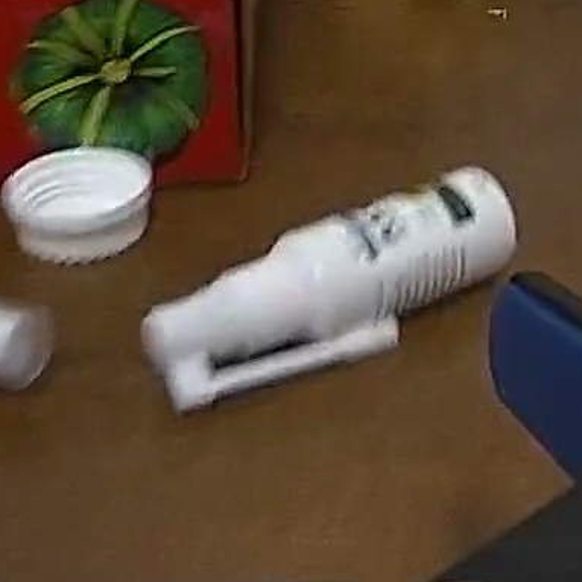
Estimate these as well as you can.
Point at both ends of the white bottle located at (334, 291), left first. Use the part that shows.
(154, 371) and (512, 205)
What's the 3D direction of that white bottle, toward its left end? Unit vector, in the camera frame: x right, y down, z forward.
[-0.88, 0.40, -0.26]
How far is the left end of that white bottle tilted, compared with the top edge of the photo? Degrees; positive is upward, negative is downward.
-25
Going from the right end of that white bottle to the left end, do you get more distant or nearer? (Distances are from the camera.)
Nearer.
